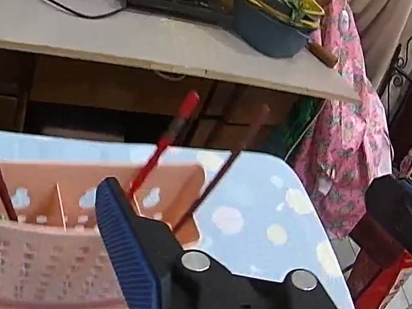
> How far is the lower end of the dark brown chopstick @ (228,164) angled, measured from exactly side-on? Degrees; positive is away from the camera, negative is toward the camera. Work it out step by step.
Ends: lower (184,219); upper (269,107)
Axis, upper to lower (right, down, forward): [-0.62, 0.78, 0.06]
Result: 3
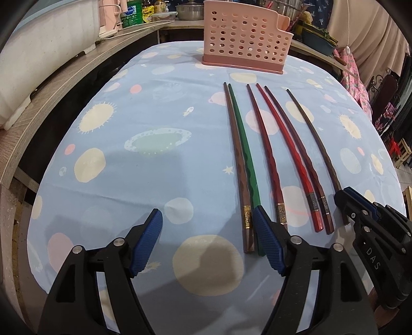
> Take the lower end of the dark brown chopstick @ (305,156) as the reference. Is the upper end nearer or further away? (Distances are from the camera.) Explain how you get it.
Ends: upper (264,86); lower (331,233)
Axis, lower to upper (right, down, forward): [-0.09, -0.85, 0.52]
Result: Further away
